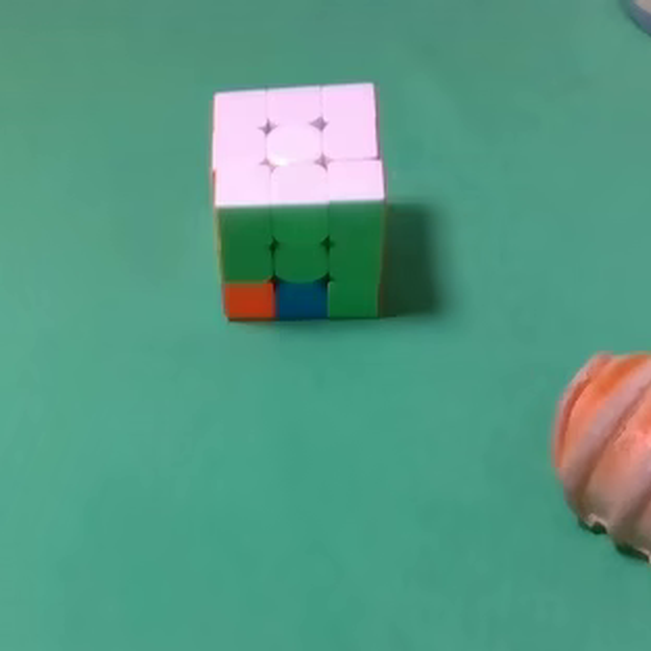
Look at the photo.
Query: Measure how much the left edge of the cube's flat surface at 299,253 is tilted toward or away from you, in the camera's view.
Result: toward by 1°
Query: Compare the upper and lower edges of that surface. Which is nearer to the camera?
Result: upper
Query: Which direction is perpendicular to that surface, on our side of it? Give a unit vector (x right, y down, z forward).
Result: [0.02, 0.74, -0.68]
